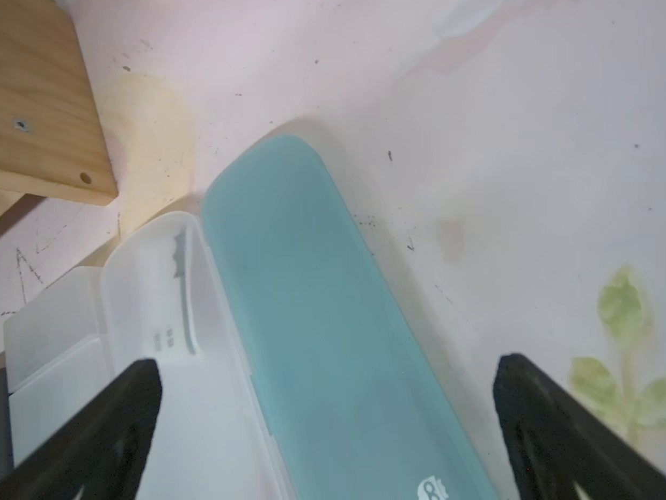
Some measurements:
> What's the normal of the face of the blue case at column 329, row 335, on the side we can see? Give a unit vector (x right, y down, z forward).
(-0.32, -0.05, -0.95)
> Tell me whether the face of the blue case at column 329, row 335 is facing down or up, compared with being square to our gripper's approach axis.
up
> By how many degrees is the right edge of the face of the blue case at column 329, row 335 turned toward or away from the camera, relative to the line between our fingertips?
toward by 20 degrees
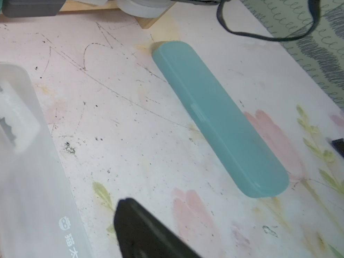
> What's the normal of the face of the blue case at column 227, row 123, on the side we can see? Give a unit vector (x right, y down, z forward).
(0.67, -0.39, -0.63)
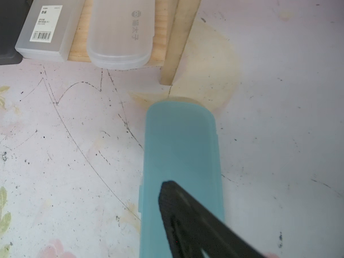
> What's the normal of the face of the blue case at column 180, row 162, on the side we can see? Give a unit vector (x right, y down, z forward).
(0.13, -0.23, -0.96)
